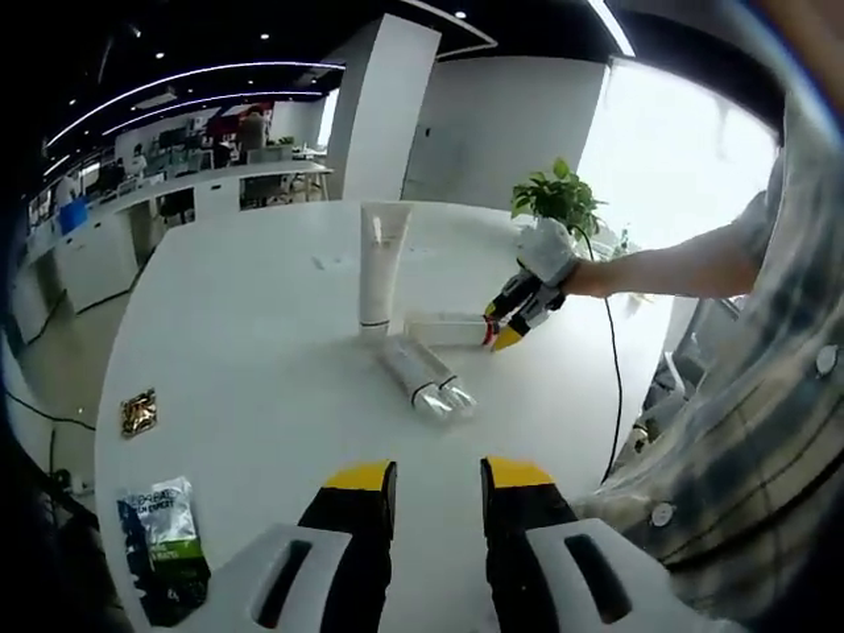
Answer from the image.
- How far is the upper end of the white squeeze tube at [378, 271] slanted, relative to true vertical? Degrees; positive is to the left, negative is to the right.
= 1
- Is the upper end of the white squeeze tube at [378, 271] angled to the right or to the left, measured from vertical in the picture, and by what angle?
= To the right by 7°
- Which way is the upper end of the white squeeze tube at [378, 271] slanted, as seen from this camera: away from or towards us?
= Towards us
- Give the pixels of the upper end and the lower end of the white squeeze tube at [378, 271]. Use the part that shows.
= [388, 201] and [371, 341]
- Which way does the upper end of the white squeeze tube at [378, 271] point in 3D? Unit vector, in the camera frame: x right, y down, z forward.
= (0.17, -0.83, -0.53)
